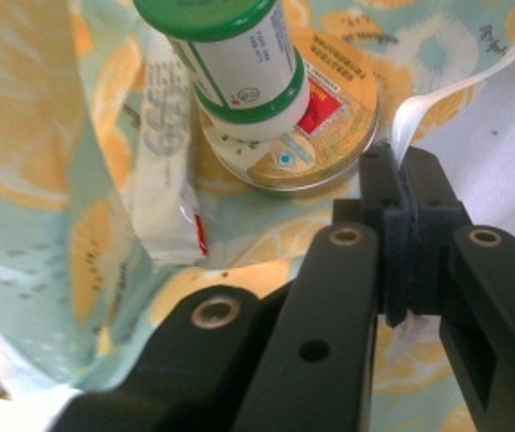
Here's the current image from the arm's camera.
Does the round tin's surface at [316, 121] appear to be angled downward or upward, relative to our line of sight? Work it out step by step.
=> Normal (right, down, forward): x=-0.24, y=-0.31, z=-0.92
Result: up
